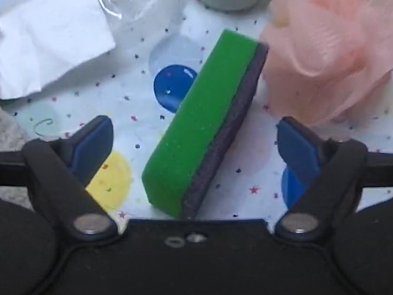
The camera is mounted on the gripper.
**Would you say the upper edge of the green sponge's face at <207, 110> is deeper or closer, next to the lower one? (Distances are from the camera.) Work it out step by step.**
Normal (right, down, forward): (0.01, -0.40, -0.92)
Result: Deeper.

